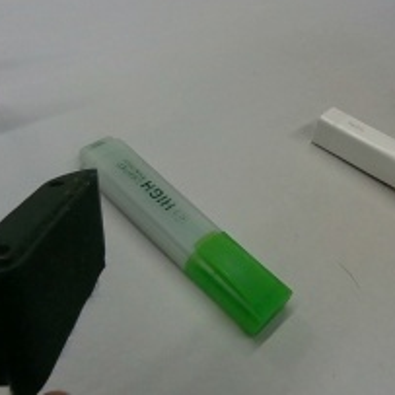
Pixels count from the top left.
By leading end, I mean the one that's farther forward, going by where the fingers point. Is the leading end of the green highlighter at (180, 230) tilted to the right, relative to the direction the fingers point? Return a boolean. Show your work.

Ends: left (90, 141); right (272, 320)
Axis, right to left (right, down, forward): x=-0.67, y=-0.61, z=0.43
Fingers: x=0.07, y=-0.38, z=0.92
Result: False

